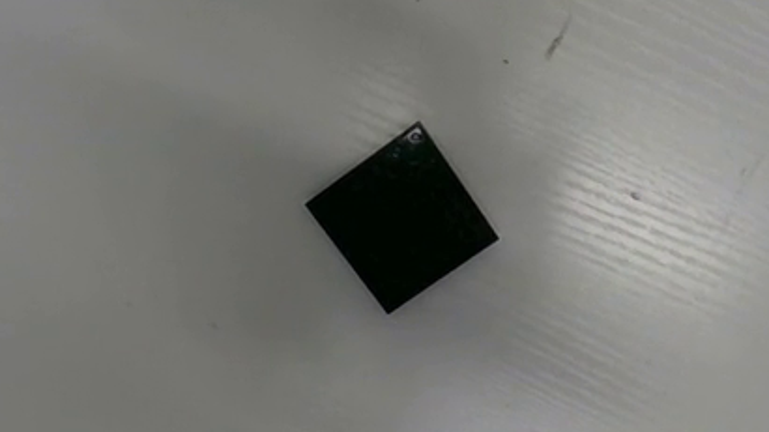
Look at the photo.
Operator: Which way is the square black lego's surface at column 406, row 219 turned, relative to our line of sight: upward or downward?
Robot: down
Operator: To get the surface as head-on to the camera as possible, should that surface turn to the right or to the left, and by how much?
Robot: turn it right by 4°
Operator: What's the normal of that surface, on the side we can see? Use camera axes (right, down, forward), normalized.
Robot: x=-0.10, y=0.15, z=-0.98
